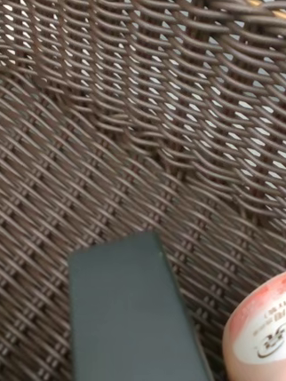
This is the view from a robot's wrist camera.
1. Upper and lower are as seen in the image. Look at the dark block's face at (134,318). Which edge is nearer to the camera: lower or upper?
The lower edge.
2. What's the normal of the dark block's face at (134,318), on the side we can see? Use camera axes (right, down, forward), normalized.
(-0.17, -0.86, -0.48)
